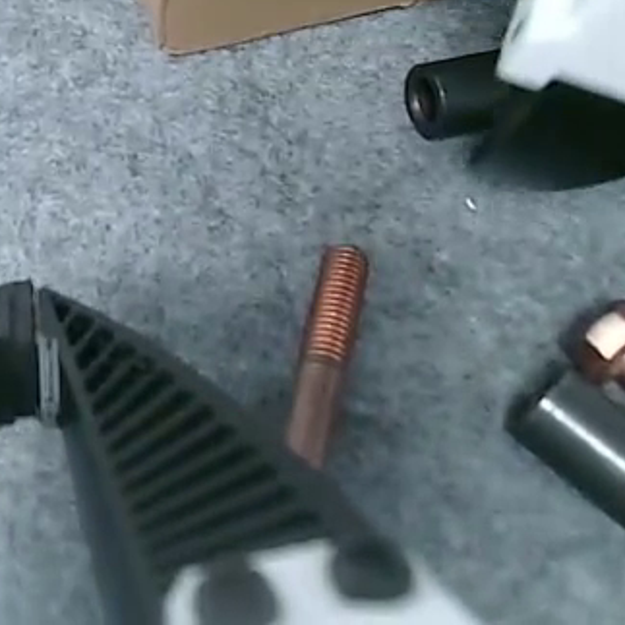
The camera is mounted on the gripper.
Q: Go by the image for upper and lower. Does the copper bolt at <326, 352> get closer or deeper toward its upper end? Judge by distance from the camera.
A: deeper
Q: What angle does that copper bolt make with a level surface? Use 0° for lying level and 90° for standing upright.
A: 4°
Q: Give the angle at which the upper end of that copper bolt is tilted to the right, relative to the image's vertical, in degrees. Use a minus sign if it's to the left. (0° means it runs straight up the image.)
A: 12
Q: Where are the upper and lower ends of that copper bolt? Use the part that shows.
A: <349, 246> and <303, 462>
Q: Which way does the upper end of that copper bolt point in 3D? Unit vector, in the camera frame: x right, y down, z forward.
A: x=0.21, y=-0.85, z=0.48
